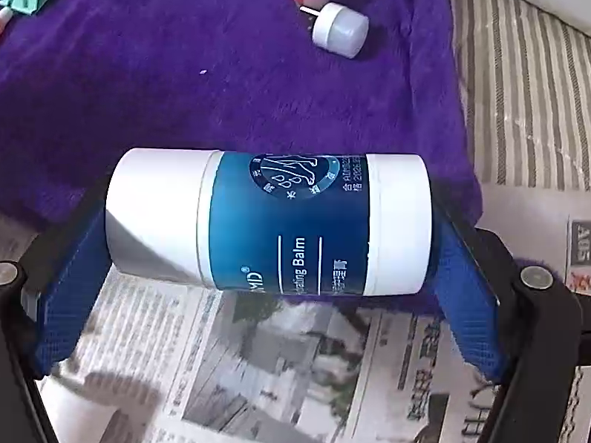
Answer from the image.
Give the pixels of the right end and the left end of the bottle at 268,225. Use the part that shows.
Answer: 432,227 and 105,209
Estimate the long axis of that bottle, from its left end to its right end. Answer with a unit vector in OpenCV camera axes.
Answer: x=1.00, y=0.05, z=-0.02
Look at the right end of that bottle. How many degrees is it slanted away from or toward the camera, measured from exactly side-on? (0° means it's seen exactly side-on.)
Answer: toward by 5°
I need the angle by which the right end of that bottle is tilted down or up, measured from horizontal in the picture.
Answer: down by 3°
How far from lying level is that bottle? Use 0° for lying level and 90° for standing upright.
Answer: 2°
